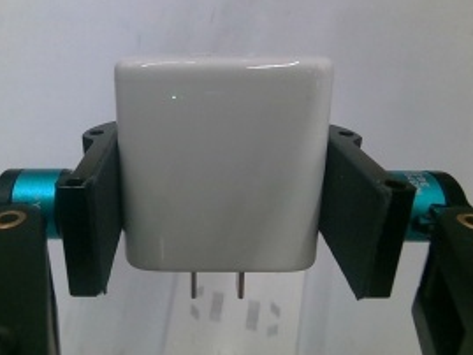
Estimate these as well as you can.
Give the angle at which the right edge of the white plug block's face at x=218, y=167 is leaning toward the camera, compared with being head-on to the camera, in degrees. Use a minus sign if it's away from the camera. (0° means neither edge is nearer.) -3
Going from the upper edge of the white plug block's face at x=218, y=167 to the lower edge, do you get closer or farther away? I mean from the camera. farther away
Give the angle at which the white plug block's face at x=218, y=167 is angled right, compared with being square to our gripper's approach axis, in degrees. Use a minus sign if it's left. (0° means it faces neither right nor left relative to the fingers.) -2
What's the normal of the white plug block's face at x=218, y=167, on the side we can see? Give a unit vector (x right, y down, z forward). [0.09, 0.29, -0.95]
